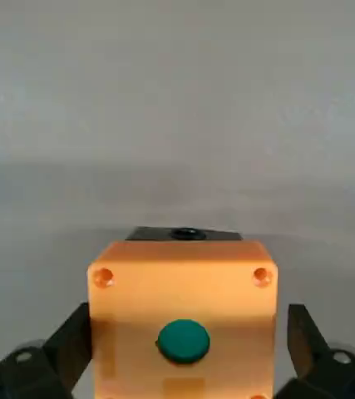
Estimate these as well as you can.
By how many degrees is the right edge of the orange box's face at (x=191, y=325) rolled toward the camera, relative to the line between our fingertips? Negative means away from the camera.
-1
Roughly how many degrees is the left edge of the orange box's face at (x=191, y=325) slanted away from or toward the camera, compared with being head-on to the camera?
Away by 4°
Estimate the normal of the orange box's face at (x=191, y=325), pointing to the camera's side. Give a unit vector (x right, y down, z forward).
[-0.11, 0.05, -0.99]
